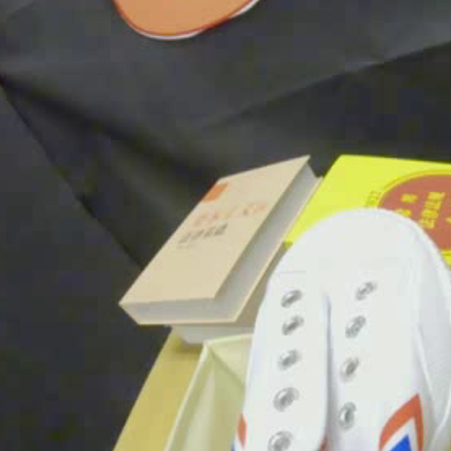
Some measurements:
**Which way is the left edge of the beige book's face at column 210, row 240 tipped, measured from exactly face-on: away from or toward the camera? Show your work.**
Normal (right, down, forward): (-0.51, -0.75, -0.41)
Result: Away

